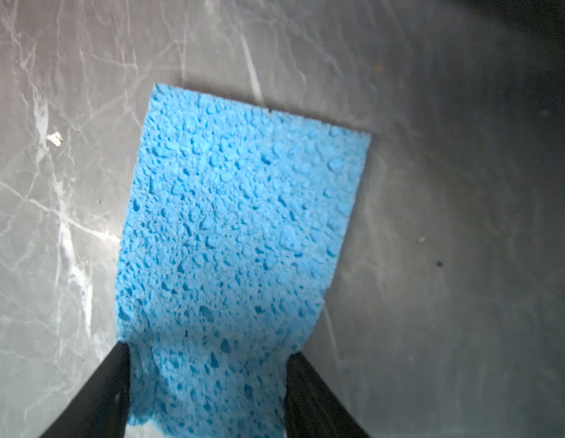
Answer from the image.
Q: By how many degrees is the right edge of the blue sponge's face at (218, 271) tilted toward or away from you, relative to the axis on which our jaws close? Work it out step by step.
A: Normal (right, down, forward): x=0.13, y=0.05, z=-0.99
Line between the fingertips: x=0.96, y=-0.01, z=0.30
Result: 10° toward.
